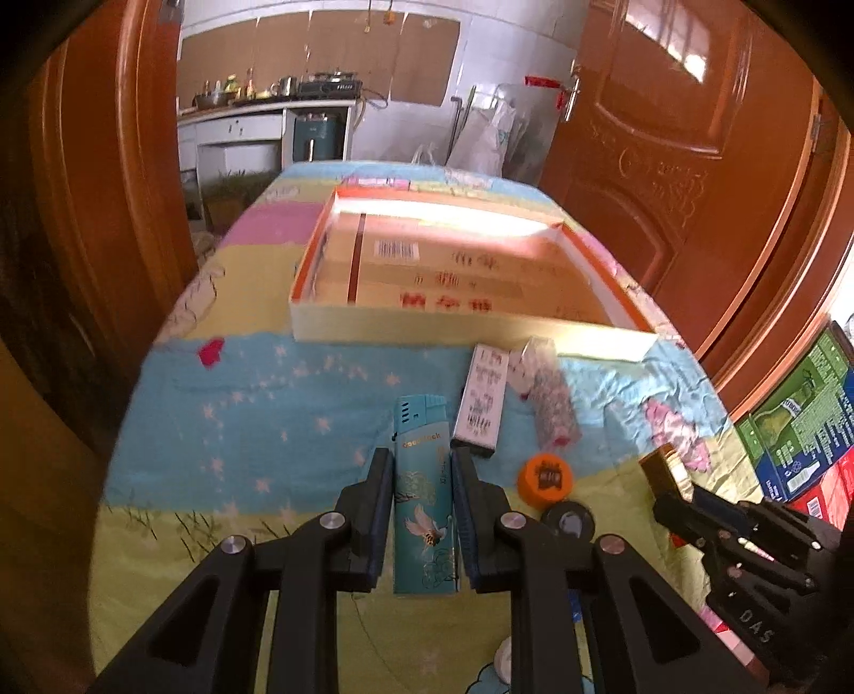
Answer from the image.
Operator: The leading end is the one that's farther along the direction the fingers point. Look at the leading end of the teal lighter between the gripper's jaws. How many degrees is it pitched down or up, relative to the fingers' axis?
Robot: Up by 39 deg.
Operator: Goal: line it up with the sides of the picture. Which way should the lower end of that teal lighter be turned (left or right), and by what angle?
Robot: Turn it left by 1 deg.
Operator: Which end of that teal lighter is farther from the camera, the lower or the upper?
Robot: The upper end.
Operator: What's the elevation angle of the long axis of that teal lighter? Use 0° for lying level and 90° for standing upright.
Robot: 4 deg.
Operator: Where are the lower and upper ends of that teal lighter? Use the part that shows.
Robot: <425, 594> and <420, 394>
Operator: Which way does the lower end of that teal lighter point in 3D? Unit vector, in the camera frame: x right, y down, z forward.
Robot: (0.03, 0.76, -0.65)
